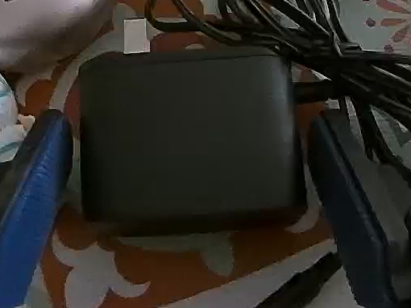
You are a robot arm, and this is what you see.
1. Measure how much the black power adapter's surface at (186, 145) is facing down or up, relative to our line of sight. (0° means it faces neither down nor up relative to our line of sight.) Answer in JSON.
{"direction": "up", "degrees": 13}
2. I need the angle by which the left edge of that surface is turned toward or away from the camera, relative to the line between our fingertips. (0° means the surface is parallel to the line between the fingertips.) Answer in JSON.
{"direction": "away", "degrees": 4}
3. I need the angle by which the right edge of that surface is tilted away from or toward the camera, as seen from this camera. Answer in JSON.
{"direction": "toward", "degrees": 3}
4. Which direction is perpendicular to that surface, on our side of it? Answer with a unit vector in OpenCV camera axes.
[-0.02, -0.21, -0.98]
